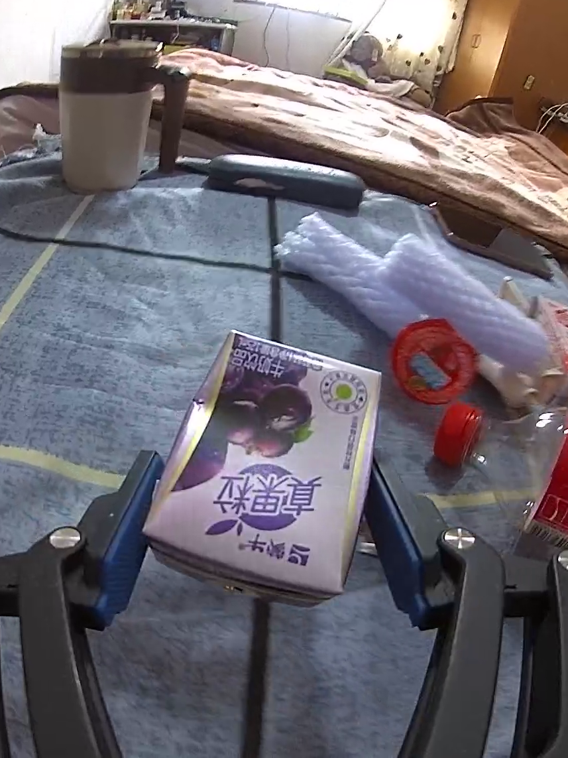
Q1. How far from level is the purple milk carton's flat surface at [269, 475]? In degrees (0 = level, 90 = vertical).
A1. 7°

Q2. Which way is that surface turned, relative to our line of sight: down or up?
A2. Up

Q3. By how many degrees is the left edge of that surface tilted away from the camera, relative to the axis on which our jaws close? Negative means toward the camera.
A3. -4

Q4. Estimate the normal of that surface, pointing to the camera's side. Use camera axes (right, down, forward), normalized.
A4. x=0.13, y=-0.60, z=-0.79

